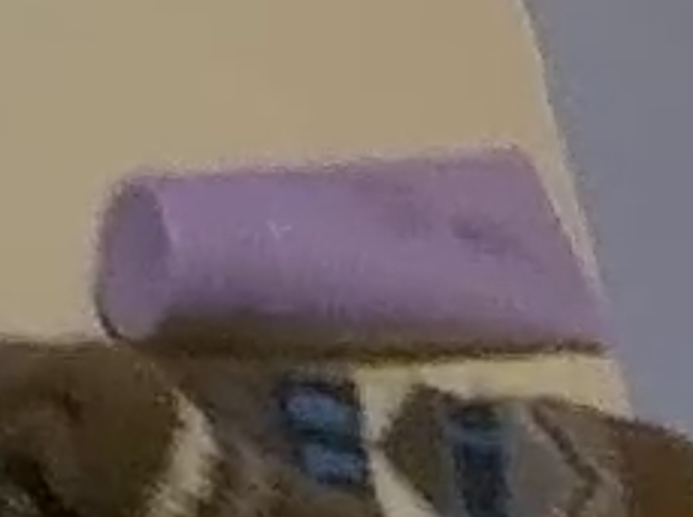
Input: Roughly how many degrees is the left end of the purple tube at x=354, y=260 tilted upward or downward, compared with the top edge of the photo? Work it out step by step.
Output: Ends: left x=95, y=267; right x=609, y=251
Result: 2° downward
